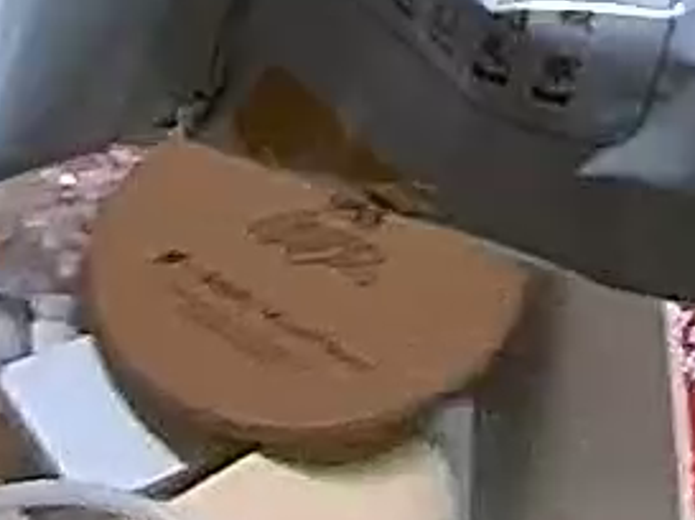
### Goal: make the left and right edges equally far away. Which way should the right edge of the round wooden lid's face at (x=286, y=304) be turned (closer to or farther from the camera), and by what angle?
Turn it 3° farther from the camera

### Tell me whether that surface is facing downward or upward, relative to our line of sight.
Up

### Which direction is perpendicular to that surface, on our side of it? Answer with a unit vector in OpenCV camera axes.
[-0.02, -0.54, -0.84]

